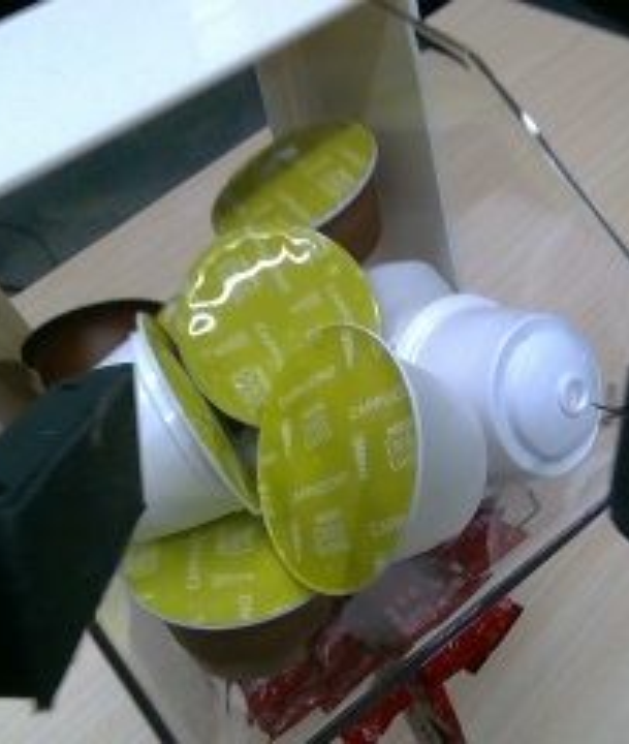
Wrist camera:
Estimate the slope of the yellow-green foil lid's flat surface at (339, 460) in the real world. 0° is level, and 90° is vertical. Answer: 50°
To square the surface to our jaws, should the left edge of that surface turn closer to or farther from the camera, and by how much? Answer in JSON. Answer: {"turn": "closer", "degrees": 53}
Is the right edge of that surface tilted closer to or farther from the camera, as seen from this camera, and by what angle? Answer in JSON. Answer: {"direction": "closer", "degrees": 52}
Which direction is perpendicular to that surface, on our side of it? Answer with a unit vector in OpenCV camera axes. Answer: (-0.81, -0.09, -0.58)
